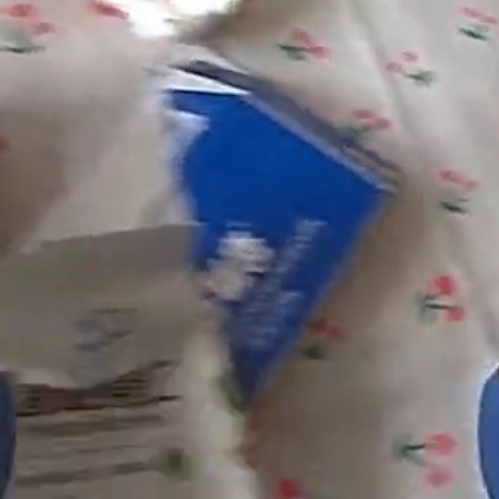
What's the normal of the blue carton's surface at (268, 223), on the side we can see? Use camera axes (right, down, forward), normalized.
[0.18, -0.33, -0.93]
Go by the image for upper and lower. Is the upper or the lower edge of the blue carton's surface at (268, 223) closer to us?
lower
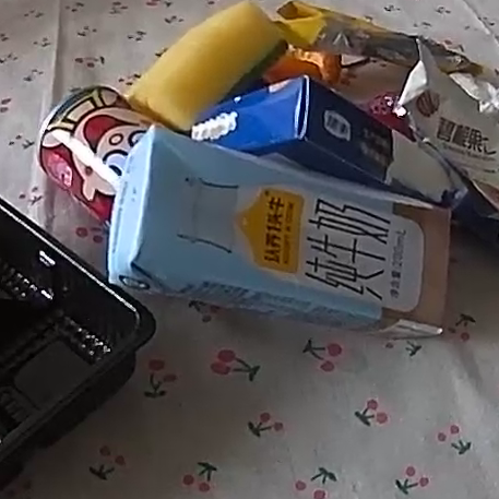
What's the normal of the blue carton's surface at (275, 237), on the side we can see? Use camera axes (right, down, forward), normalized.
[0.40, -0.20, -0.89]
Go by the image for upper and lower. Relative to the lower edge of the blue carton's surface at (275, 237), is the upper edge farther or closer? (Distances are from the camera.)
farther
